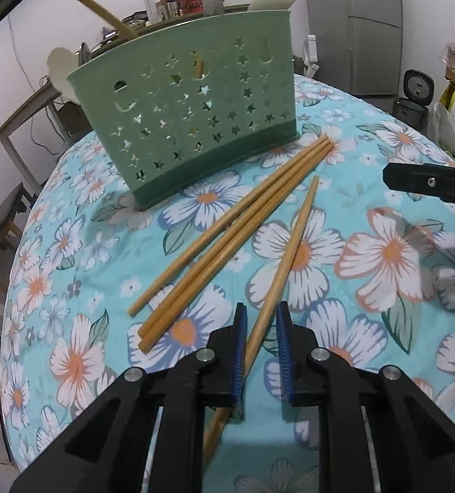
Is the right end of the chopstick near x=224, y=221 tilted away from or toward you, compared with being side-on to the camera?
away
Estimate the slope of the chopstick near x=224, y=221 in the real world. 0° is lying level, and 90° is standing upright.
1°
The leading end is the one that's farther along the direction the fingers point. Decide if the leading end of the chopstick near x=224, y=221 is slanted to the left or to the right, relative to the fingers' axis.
right
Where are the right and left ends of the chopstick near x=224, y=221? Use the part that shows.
x=326, y=136 and x=129, y=314
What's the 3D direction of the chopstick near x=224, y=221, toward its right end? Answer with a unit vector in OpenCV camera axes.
(0.69, -0.66, 0.29)
